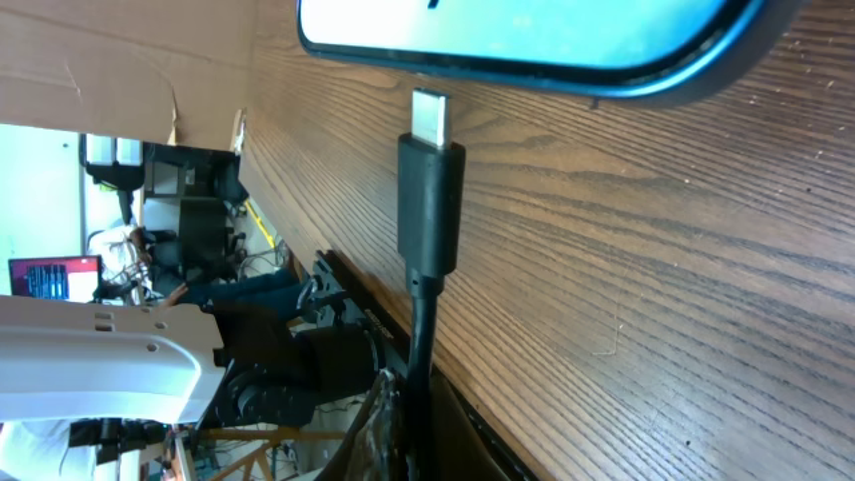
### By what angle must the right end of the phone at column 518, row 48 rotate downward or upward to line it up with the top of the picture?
turn it 4 degrees up

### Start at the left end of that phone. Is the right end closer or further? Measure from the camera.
closer

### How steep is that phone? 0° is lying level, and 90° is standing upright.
5 degrees

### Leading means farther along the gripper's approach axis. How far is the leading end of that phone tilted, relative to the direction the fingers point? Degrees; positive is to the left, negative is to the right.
41

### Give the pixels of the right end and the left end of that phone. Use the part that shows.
column 775, row 69 and column 298, row 32

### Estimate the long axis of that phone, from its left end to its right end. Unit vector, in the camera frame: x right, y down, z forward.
(0.65, 0.36, -0.67)

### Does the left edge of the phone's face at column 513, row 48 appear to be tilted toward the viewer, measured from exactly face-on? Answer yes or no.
no

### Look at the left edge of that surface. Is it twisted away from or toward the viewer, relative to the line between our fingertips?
away

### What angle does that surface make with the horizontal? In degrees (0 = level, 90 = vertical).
6 degrees

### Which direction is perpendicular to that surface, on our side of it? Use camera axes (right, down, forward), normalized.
(-0.74, 0.11, -0.66)

